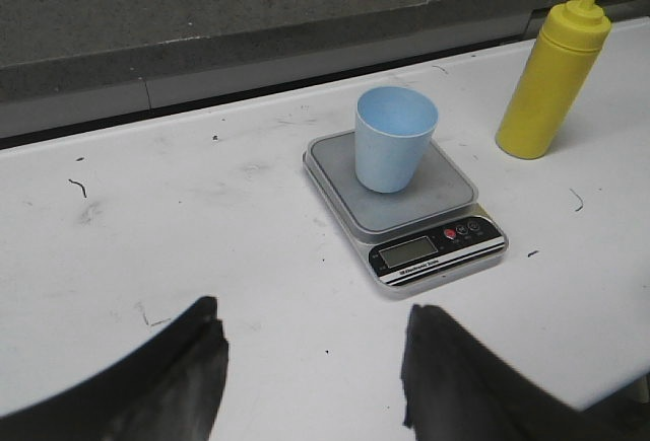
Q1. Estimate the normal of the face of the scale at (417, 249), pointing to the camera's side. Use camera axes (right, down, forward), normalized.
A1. [0.13, -0.59, -0.80]

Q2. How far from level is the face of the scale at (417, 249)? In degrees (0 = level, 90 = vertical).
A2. 6°

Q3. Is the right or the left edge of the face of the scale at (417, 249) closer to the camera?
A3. the left edge

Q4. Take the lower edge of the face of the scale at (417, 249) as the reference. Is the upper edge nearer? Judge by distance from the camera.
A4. nope

